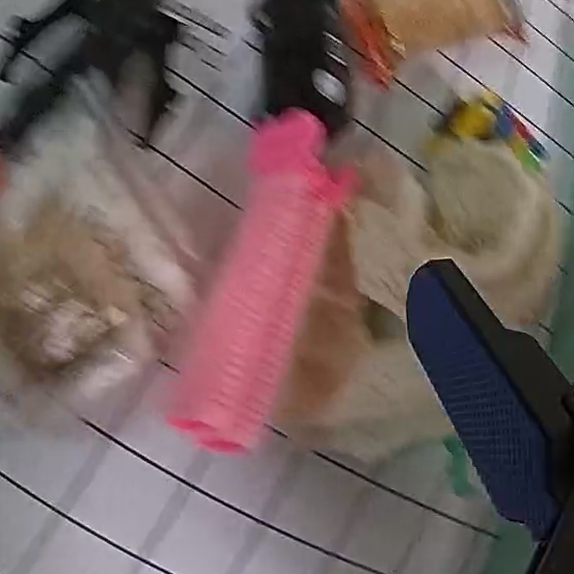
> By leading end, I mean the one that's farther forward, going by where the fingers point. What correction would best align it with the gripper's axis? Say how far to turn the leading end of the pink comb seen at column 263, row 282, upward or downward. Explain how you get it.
Ends: upper column 308, row 111; lower column 211, row 450
Axis, lower to upper (right, down, forward): [0.24, -0.94, 0.25]
Fingers: [-0.18, -0.54, 0.82]
Result: turn it 45° down
